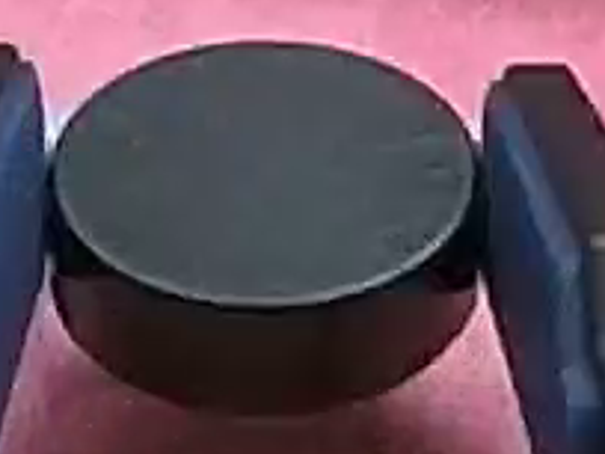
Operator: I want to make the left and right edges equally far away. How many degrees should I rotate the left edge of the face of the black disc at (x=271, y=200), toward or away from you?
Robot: Turn it toward me by 4°
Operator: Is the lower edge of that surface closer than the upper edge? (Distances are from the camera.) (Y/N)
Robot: Y
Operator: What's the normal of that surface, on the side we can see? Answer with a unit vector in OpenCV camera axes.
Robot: x=-0.04, y=-0.70, z=-0.72
